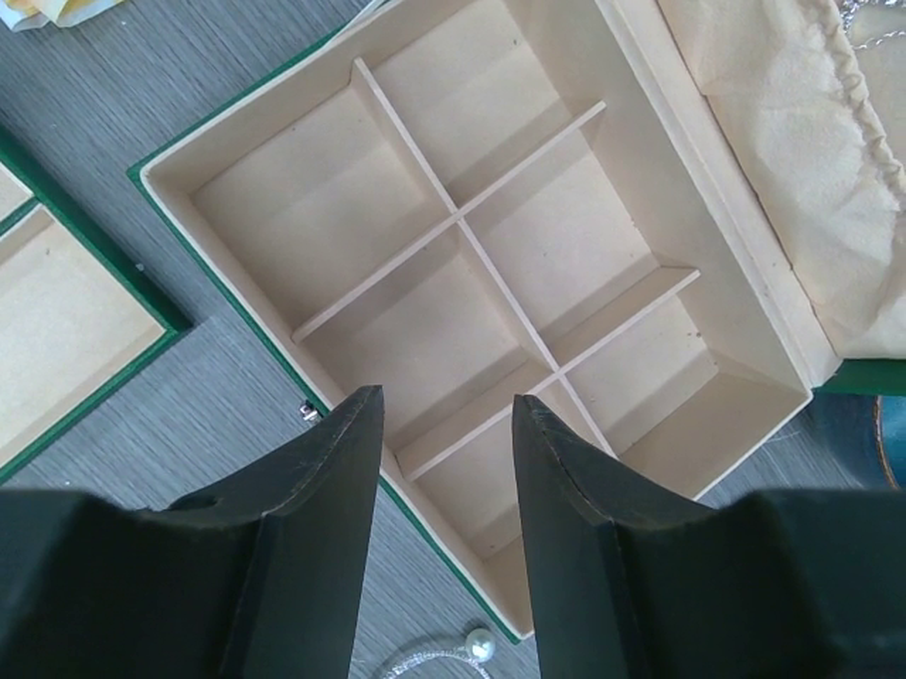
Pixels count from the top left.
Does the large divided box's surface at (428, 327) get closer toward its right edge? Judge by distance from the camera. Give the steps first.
Normal (right, down, forward): (0.22, 0.14, -0.97)
Result: No

